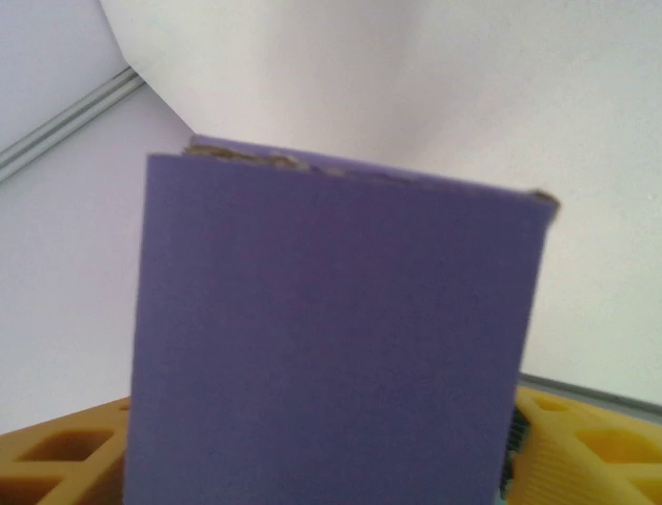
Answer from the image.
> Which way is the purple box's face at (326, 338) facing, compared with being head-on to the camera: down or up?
down
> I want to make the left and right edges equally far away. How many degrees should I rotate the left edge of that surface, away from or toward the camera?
turn it away from the camera by 2 degrees
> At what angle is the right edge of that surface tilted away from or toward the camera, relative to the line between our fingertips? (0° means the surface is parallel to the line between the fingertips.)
away by 4 degrees
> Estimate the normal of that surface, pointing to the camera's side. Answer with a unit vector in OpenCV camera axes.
[0.05, 0.15, -0.99]
